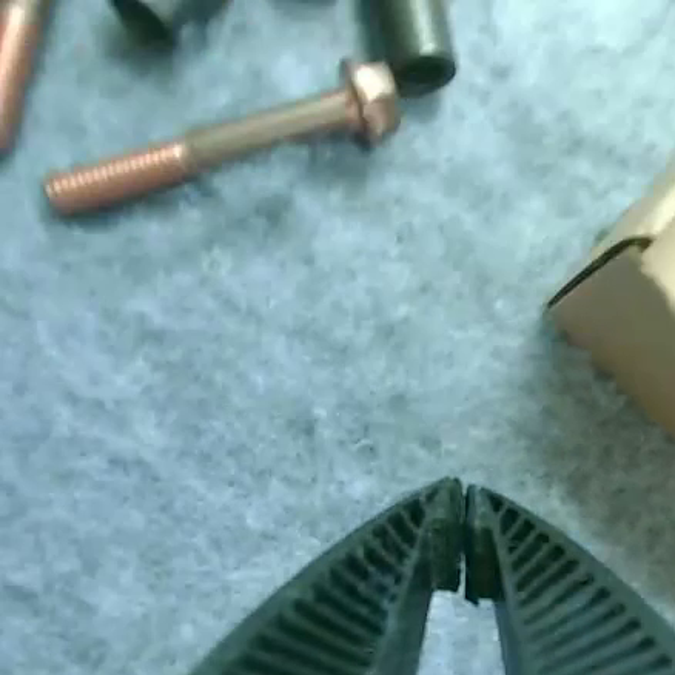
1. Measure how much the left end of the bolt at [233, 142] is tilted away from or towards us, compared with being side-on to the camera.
0°
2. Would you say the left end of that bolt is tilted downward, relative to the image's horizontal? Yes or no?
Yes
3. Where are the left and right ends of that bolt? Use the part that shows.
[50, 201] and [397, 89]
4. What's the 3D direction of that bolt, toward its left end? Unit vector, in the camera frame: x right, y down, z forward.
(-0.92, 0.39, -0.02)
